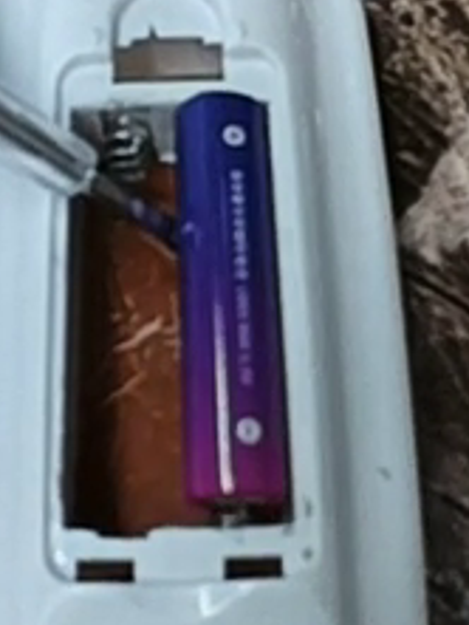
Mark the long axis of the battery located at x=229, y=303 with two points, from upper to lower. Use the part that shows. x=216, y=93 and x=240, y=513
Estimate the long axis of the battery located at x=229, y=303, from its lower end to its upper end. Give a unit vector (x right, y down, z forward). [-0.06, -0.95, 0.32]
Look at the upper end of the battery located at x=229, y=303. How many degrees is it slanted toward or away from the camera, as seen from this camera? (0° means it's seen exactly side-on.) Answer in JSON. {"direction": "away", "degrees": 20}
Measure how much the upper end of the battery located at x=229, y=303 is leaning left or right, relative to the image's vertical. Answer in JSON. {"direction": "left", "degrees": 3}
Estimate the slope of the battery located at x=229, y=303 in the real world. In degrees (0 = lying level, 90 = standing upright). 13 degrees.
